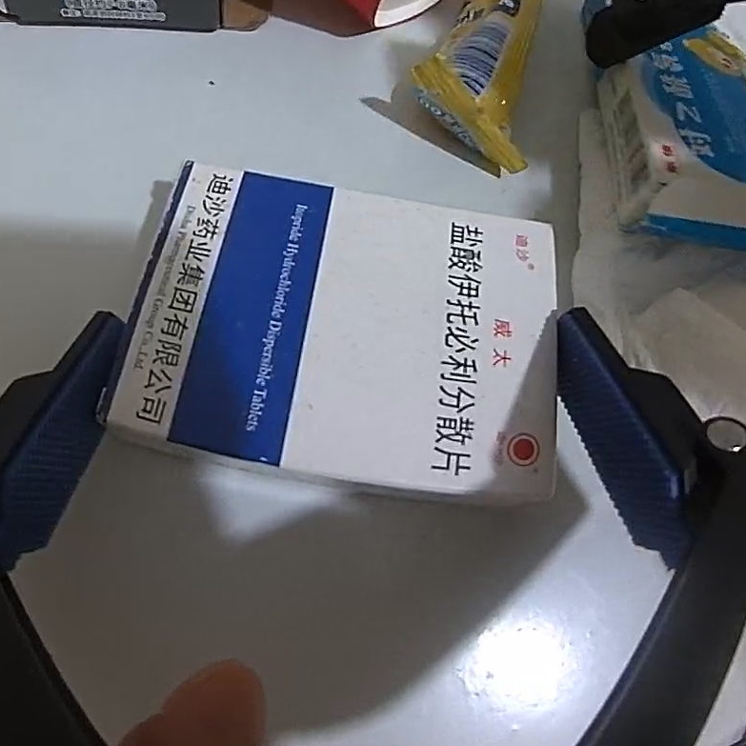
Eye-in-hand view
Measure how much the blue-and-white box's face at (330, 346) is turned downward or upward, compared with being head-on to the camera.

Up by 20 degrees

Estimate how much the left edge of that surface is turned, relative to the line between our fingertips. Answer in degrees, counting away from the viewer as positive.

-5

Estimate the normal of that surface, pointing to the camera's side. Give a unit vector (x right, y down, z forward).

x=0.14, y=-0.30, z=-0.94

